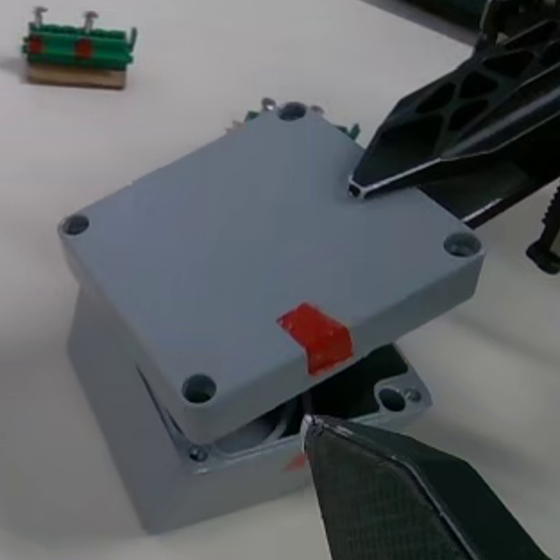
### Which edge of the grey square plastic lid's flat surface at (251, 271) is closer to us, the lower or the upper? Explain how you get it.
Normal (right, down, forward): (0.00, -0.64, -0.77)
Result: Lower

